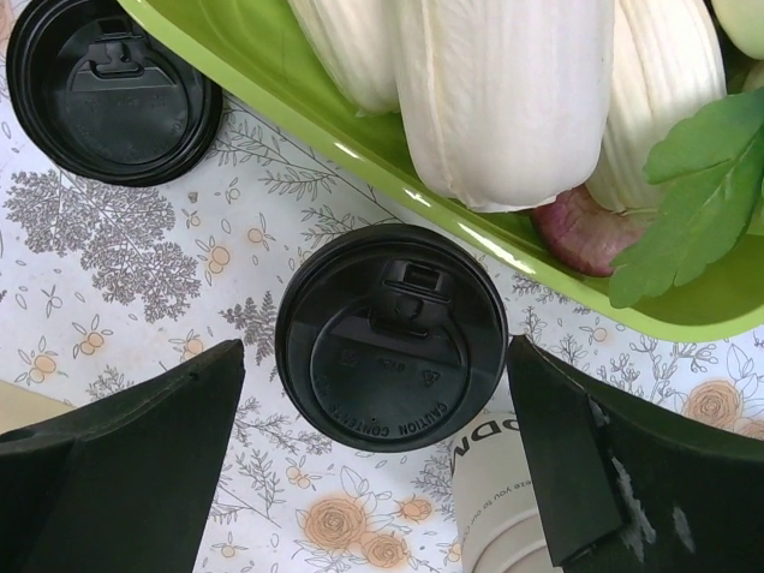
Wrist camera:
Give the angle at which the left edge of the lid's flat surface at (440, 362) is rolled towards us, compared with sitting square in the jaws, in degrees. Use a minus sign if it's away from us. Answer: -1
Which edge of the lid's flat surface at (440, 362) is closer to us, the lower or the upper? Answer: the upper edge
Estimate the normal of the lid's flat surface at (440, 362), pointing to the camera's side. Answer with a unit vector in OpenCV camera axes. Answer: x=-0.01, y=0.26, z=-0.97
